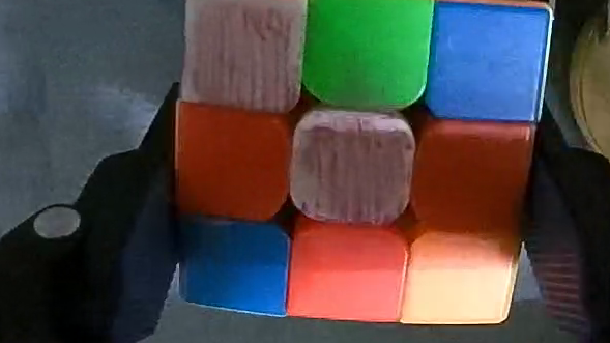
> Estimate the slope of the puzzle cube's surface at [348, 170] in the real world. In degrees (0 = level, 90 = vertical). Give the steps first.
Normal (right, down, forward): [-0.02, 0.39, -0.92]
Up: [-0.11, 0.27, -0.96]
Result: 9°
